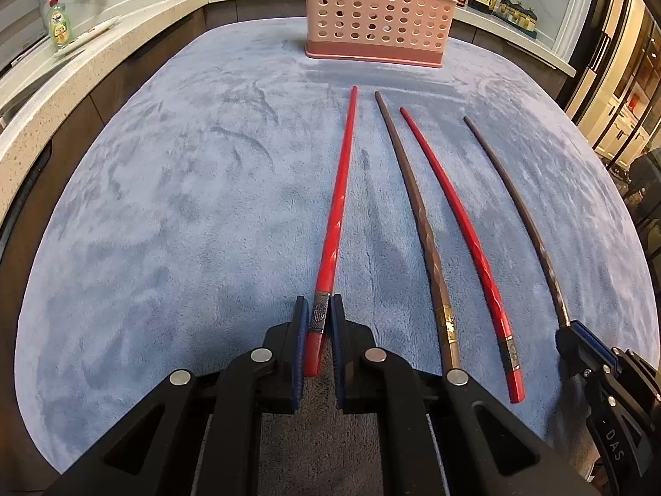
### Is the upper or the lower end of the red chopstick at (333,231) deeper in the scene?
upper

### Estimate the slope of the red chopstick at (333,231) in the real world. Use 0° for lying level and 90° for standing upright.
1°

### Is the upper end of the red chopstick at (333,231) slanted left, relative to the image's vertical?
no

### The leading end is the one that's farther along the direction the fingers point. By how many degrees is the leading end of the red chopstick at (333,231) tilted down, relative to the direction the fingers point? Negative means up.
-44

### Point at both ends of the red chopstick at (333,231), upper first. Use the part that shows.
(355,86) and (308,376)

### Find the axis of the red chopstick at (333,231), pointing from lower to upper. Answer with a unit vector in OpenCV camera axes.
x=0.14, y=-0.87, z=0.48

